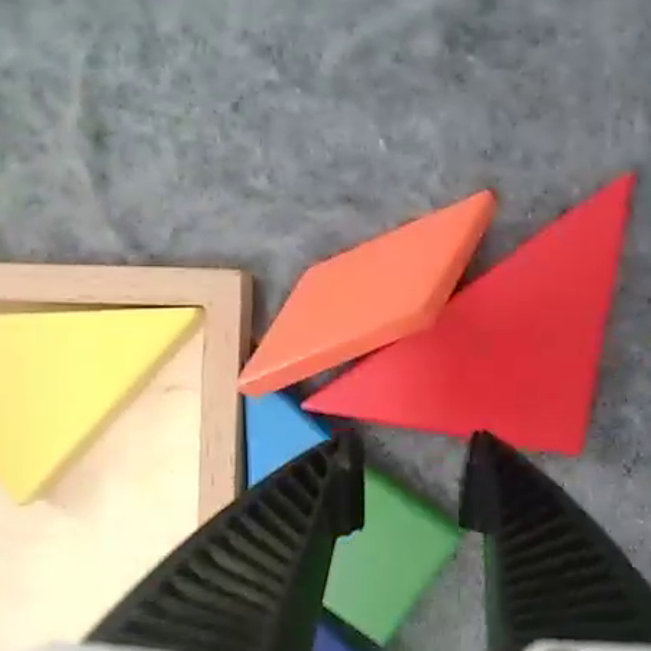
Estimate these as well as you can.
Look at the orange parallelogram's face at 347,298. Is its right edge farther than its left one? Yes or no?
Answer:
no
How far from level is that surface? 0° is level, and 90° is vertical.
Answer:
36°
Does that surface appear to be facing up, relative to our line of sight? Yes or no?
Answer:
yes
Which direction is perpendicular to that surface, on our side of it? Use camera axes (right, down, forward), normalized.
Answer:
(-0.47, -0.51, -0.72)
